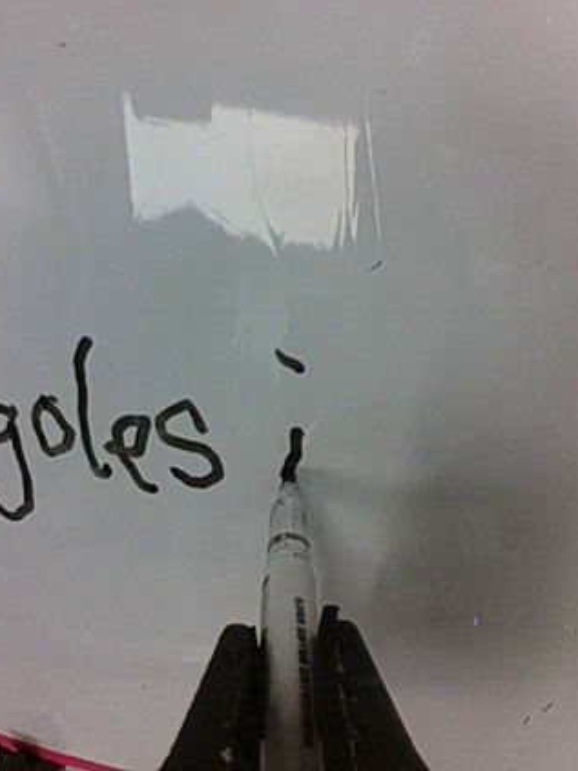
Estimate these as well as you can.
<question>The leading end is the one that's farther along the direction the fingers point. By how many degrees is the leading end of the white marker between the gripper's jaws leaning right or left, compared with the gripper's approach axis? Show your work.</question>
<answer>Ends: upper [292, 429]; lower [289, 770]
Axis, lower to upper (right, down, forward): x=0.01, y=-0.29, z=0.96
Fingers: x=-0.01, y=-0.51, z=0.86
Result: right by 1°</answer>
